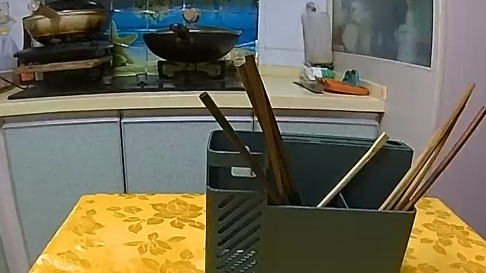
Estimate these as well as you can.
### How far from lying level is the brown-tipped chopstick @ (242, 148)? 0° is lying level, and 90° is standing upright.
52°

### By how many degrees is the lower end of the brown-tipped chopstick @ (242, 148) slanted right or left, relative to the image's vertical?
36° right

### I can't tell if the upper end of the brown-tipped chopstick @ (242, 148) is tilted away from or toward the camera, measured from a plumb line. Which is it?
Toward

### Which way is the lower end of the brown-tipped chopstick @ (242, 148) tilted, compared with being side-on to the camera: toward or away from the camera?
Away

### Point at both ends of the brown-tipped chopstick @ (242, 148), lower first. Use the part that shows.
(281, 203) and (201, 93)

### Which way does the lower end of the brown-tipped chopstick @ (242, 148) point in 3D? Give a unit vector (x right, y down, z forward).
[0.50, 0.70, 0.51]

